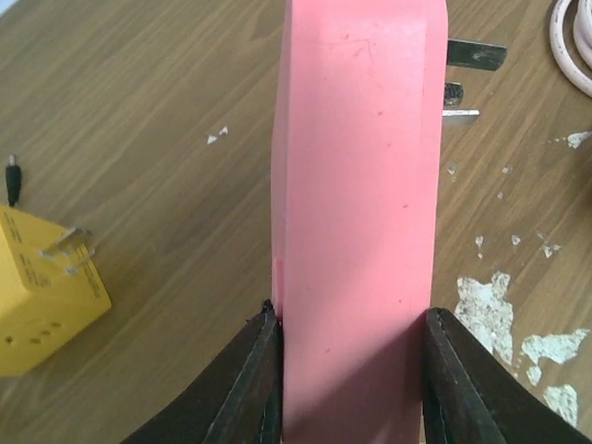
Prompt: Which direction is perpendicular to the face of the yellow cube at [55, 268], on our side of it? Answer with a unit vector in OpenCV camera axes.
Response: (0.79, -0.61, -0.05)

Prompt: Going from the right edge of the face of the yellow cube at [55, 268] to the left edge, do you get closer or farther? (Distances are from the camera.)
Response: Closer

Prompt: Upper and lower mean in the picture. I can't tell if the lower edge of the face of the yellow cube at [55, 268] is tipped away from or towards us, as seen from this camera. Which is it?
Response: Towards us

